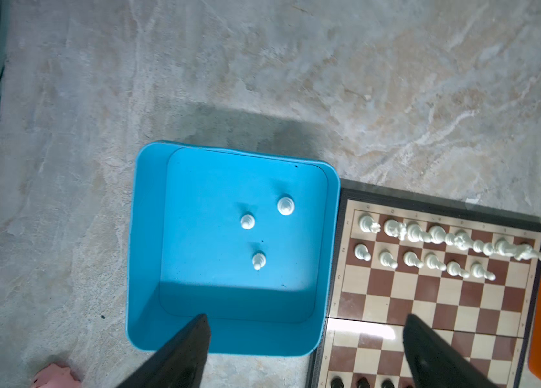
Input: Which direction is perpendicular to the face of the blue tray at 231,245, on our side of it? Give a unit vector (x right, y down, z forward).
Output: (-0.06, 0.05, -1.00)
